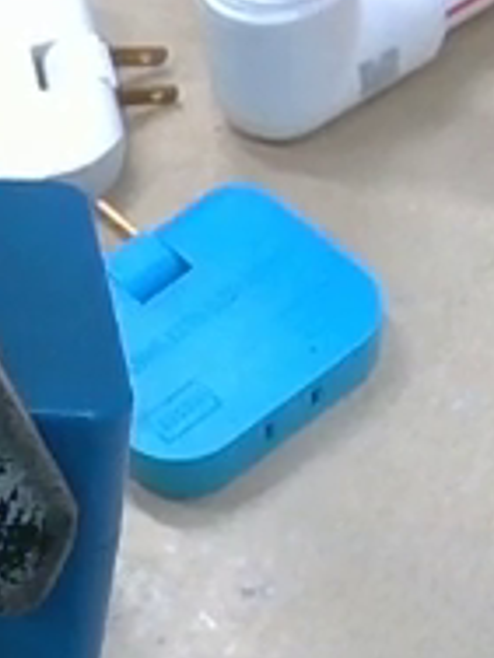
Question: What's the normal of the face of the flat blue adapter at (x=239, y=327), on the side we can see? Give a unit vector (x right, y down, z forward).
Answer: x=-0.04, y=-0.57, z=-0.82

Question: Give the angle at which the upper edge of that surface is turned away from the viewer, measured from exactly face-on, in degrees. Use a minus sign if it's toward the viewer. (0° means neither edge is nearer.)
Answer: 35

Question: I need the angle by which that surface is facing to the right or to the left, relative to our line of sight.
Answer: 3° left

